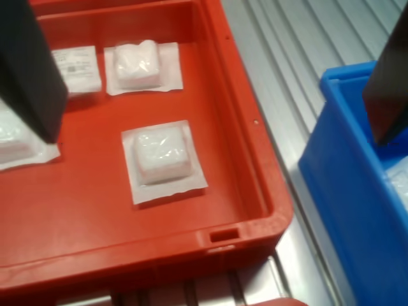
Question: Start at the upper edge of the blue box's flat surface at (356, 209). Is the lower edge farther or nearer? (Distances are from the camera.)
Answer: Farther.

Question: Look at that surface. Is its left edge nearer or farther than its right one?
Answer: Farther.

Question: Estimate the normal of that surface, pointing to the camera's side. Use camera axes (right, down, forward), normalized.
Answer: x=-0.97, y=0.22, z=-0.11

